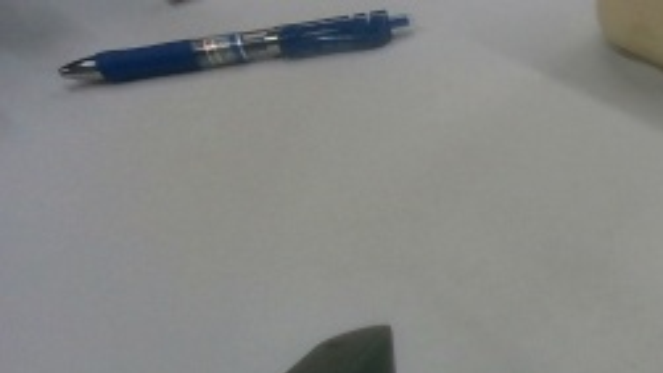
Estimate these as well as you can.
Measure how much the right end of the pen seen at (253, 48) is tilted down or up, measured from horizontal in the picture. 7 degrees up
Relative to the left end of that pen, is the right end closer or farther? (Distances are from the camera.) Closer
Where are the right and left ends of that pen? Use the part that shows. (412, 28) and (58, 71)
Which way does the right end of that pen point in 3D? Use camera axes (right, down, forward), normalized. [0.97, -0.20, -0.16]
